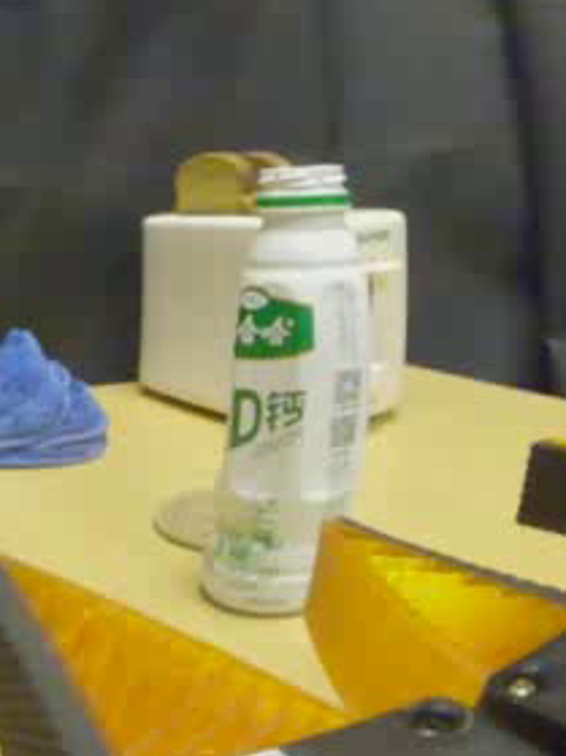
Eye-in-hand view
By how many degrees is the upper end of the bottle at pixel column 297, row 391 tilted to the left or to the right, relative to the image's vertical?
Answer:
6° right
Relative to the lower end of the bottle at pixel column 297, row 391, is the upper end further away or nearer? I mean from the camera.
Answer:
nearer
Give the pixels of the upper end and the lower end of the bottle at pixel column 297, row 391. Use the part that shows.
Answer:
column 304, row 166 and column 258, row 612
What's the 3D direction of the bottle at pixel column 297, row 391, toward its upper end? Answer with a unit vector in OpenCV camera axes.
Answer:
[0.05, -0.97, -0.22]
